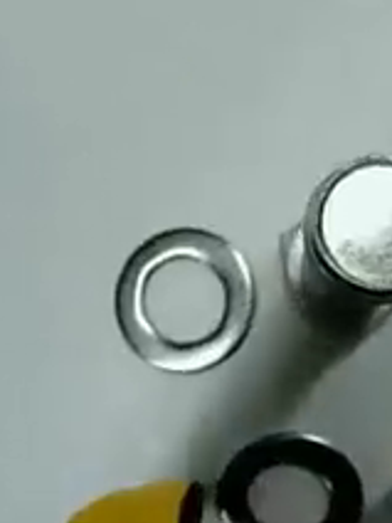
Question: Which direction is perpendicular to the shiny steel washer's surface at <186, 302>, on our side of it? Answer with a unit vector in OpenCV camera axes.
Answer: x=-0.20, y=-0.10, z=-0.97

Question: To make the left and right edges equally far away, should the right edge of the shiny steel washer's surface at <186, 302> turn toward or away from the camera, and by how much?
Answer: Turn it 13 deg away from the camera.

